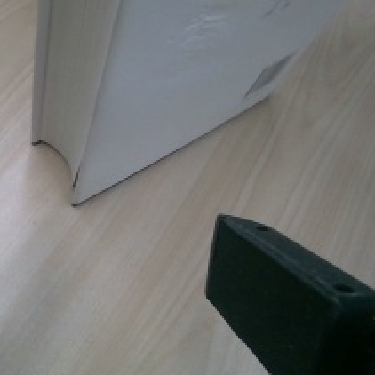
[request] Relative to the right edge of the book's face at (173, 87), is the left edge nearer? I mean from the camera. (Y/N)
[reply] Y
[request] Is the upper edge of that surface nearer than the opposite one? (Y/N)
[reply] Y
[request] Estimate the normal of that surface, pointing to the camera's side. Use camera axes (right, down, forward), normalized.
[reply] [0.66, 0.70, -0.27]
